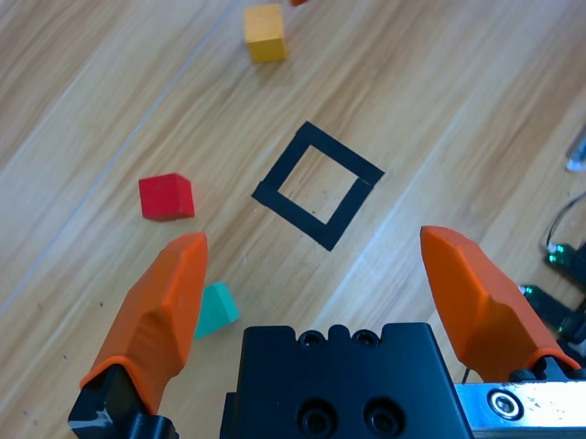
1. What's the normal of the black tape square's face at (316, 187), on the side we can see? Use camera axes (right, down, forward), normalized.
(-0.07, -0.13, -0.99)
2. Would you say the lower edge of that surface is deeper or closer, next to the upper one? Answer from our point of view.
closer
